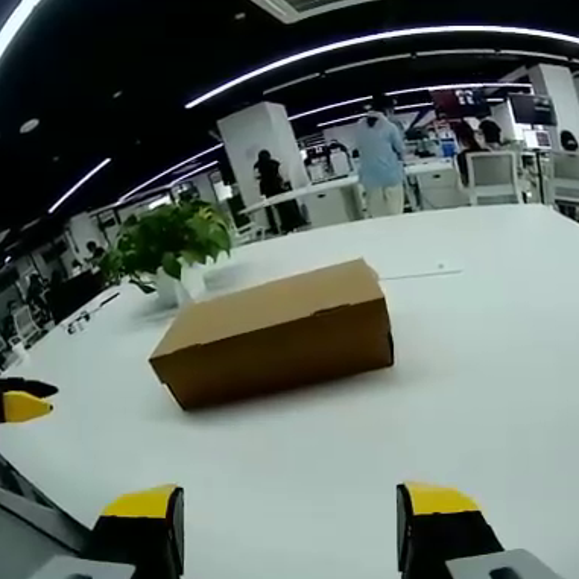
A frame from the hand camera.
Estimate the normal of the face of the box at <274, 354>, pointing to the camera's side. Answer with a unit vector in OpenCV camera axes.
(-0.04, 0.38, -0.92)
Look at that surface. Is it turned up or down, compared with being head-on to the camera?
down
